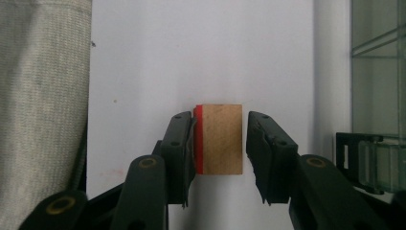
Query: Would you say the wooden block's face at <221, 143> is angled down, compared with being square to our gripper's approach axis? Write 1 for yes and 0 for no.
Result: 0
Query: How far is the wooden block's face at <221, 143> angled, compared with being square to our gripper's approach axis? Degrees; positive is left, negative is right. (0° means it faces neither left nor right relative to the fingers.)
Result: 1
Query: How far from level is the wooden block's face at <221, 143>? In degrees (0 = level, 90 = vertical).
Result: 2°
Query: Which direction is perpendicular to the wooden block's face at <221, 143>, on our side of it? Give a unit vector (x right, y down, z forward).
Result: (0.00, 0.01, -1.00)
